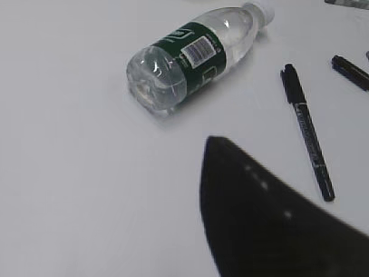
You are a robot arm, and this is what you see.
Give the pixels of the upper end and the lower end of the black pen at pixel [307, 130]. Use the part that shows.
[286, 64] and [330, 201]
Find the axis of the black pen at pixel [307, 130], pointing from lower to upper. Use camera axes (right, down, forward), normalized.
(-0.08, -0.86, 0.50)
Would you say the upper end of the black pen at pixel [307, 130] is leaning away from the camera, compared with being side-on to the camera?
Yes.
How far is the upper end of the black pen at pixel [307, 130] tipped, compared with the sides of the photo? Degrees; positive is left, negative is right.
18
